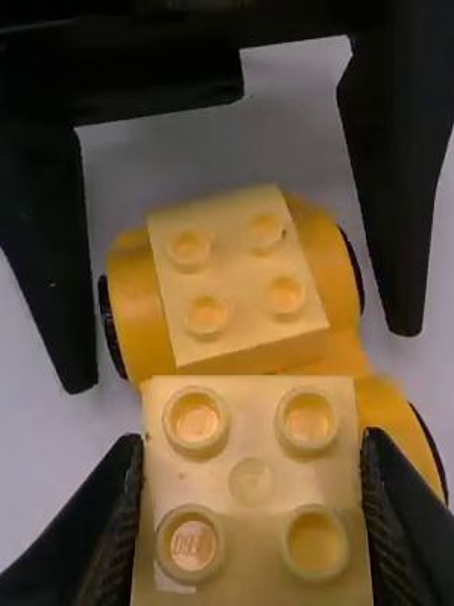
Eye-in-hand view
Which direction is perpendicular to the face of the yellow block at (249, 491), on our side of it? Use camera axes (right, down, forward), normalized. x=-0.03, y=-0.44, z=-0.90
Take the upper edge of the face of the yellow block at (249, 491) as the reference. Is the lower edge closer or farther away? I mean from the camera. Closer.
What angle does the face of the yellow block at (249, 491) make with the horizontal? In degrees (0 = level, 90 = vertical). 2°.
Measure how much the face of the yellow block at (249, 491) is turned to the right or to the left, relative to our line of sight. 0°.
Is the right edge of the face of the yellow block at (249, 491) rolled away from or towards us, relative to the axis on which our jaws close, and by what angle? 1° away.
